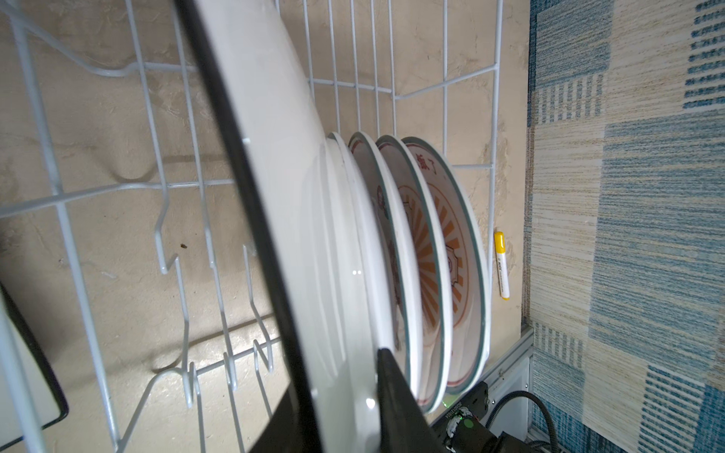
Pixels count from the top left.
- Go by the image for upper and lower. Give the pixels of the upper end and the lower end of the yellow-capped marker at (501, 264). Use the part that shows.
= (498, 231) and (505, 299)
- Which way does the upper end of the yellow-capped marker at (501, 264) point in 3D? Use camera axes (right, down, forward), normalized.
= [-0.27, -0.90, -0.34]
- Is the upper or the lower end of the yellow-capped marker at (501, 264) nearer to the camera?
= upper
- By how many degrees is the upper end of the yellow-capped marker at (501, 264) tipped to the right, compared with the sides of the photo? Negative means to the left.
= -6
